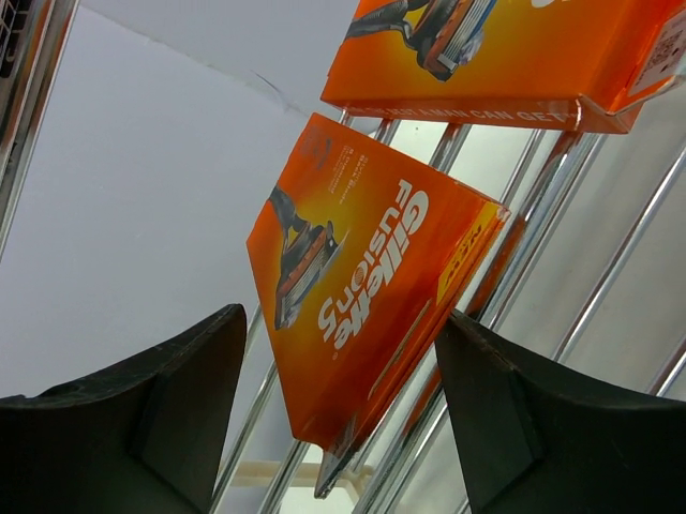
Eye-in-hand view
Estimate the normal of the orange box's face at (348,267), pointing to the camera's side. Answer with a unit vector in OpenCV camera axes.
(-0.82, -0.33, -0.47)

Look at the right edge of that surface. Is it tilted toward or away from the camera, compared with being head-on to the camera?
toward

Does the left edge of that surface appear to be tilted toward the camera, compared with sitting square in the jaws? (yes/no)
no

